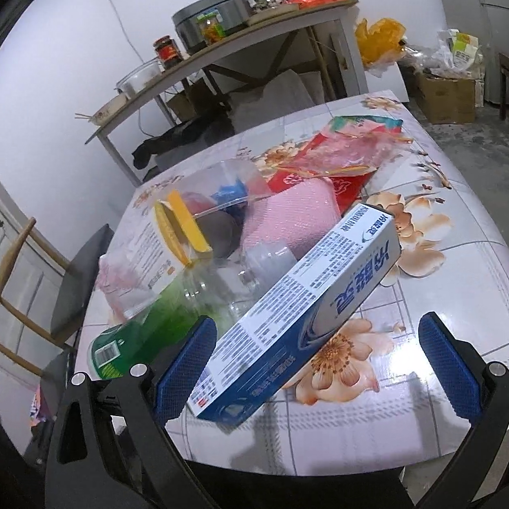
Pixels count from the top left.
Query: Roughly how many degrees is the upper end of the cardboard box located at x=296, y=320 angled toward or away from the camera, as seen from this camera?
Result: Away from the camera by 4 degrees
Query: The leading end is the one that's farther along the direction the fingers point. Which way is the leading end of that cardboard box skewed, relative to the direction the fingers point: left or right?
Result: Right
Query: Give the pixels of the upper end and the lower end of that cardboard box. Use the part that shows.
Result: x=391, y=215 and x=197, y=417
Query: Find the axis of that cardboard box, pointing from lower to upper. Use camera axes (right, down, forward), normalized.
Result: [0.72, -0.68, 0.12]
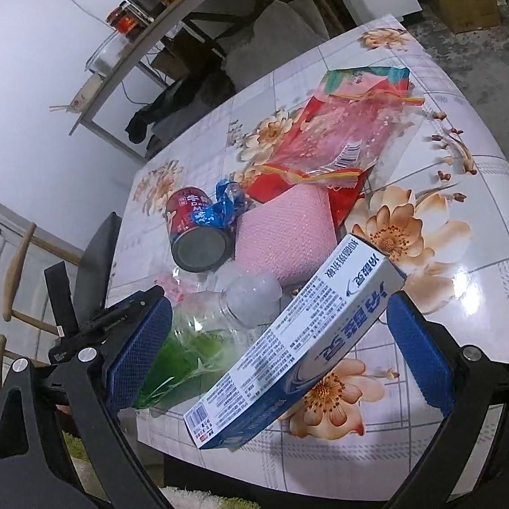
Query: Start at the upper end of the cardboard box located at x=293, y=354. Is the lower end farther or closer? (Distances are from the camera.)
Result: Farther
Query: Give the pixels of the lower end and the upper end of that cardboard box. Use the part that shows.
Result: x=193, y=443 and x=381, y=253
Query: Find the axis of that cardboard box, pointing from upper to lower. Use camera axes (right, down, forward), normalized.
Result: [-0.64, 0.76, 0.13]
